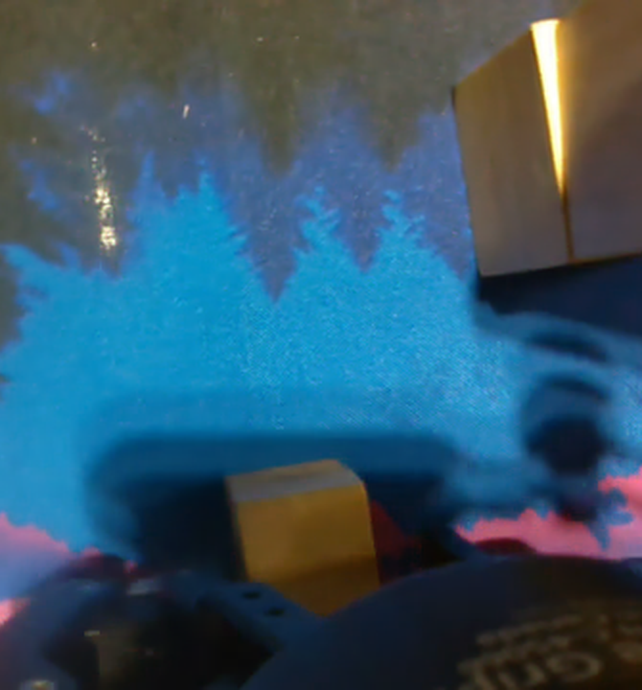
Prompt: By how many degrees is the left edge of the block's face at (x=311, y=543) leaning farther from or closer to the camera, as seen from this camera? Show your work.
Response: Normal (right, down, forward): x=0.20, y=0.01, z=-0.98
Result: 11 degrees closer to the camera.

